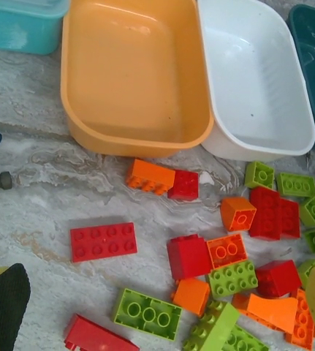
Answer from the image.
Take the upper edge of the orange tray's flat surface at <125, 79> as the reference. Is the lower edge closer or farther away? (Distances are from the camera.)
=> closer
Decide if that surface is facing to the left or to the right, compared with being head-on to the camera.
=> right
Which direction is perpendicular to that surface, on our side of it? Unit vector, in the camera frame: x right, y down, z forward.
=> [0.35, -0.30, -0.89]
